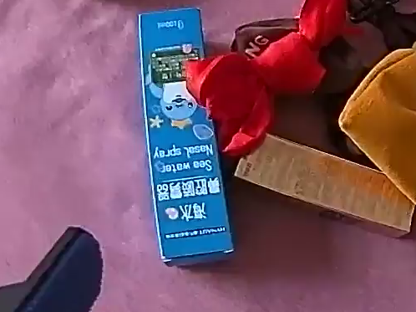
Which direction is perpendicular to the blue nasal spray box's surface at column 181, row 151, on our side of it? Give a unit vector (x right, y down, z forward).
[-0.02, -0.29, -0.96]
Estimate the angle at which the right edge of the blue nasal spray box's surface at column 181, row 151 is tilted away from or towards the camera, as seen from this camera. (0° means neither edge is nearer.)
towards the camera by 4 deg
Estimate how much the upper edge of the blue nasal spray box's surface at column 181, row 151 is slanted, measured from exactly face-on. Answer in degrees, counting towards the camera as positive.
-17
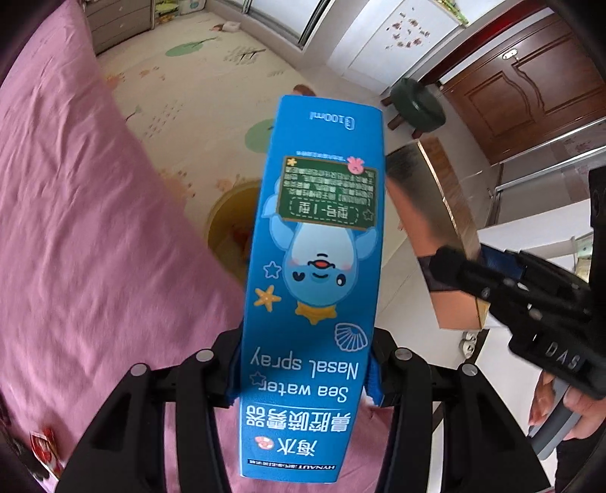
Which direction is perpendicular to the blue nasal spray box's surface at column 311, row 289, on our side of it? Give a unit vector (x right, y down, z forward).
[0.04, -0.12, -0.99]
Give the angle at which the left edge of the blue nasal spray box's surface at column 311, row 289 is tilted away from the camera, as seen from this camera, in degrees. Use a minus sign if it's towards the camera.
-5
